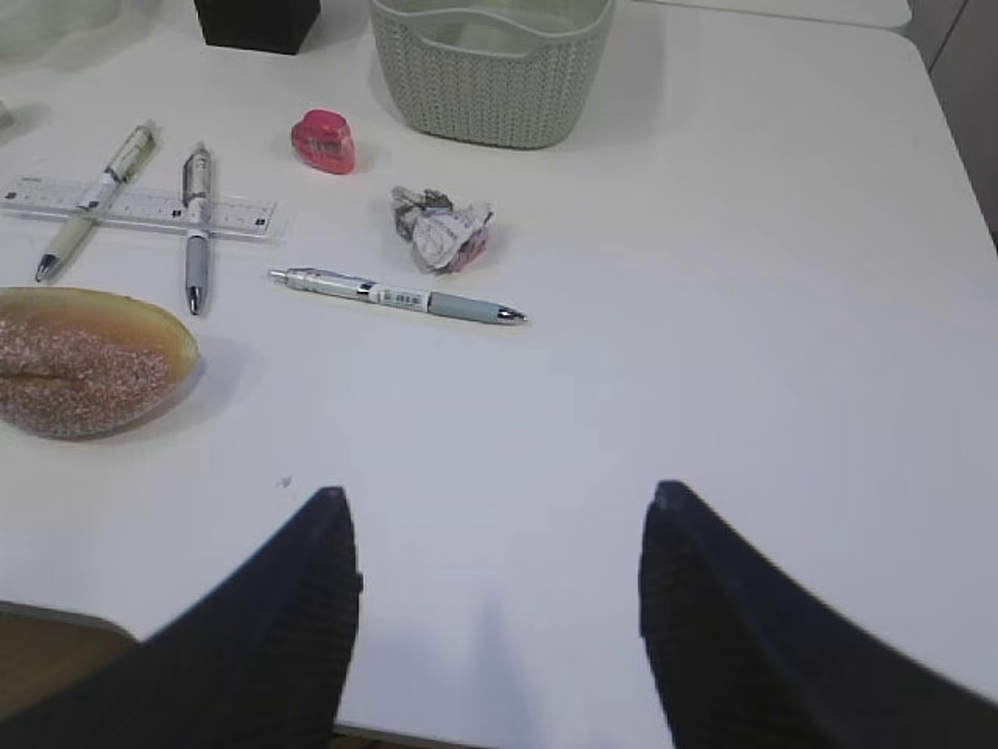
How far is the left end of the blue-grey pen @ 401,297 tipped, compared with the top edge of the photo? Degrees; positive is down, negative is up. -11
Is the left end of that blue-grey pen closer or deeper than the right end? deeper
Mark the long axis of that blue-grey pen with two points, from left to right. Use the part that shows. 270,273 and 526,320
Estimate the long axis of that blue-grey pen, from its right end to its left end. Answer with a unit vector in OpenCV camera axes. x=-0.98, y=-0.19, z=0.08
